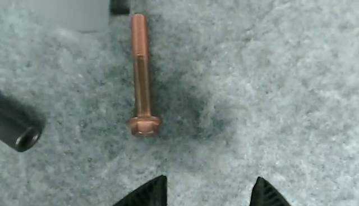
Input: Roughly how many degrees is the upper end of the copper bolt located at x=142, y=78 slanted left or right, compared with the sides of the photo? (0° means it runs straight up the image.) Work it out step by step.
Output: Ends: upper x=138, y=13; lower x=144, y=136
Result: left by 3 deg
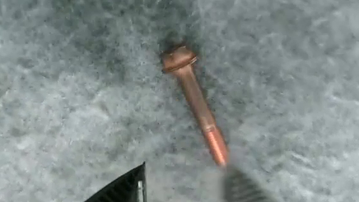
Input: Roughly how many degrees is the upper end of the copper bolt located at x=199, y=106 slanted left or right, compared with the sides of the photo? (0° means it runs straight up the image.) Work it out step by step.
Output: Ends: upper x=172, y=48; lower x=226, y=164
Result: left by 25 deg
